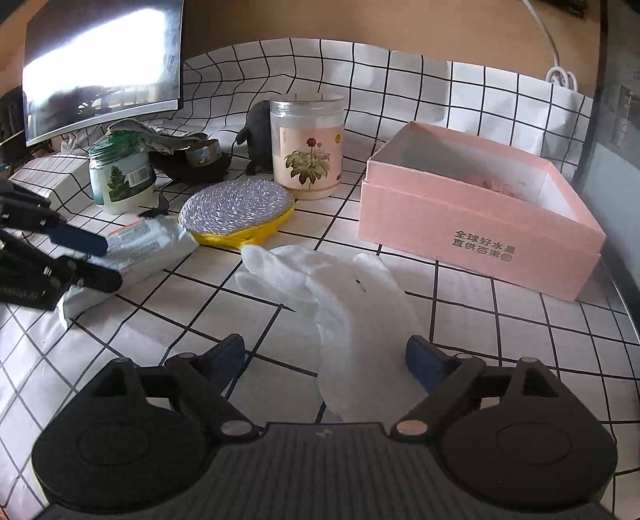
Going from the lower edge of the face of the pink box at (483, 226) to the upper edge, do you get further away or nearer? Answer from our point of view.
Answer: nearer
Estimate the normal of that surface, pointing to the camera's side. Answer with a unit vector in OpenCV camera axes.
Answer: x=-0.41, y=0.52, z=-0.75
